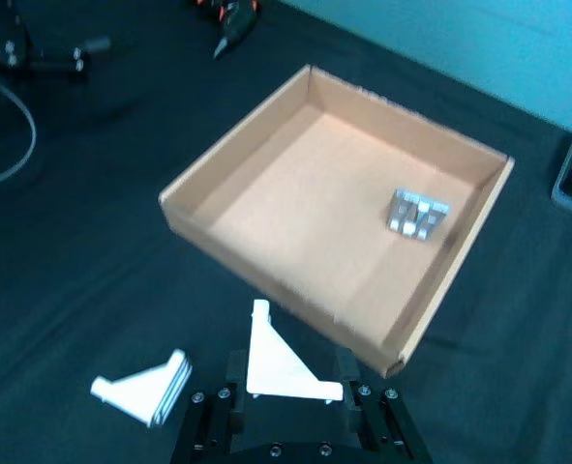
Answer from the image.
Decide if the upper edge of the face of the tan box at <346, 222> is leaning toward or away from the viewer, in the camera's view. Away from the viewer.
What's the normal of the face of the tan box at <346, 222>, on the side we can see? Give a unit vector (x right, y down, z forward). (0.08, -0.52, -0.85)
